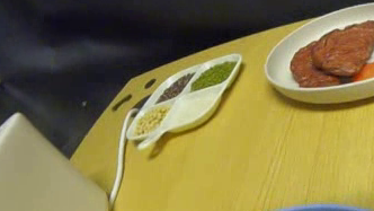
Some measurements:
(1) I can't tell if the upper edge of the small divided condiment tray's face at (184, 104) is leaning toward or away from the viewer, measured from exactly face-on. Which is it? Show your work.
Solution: Normal (right, down, forward): x=-0.53, y=-0.73, z=-0.42
Result: away
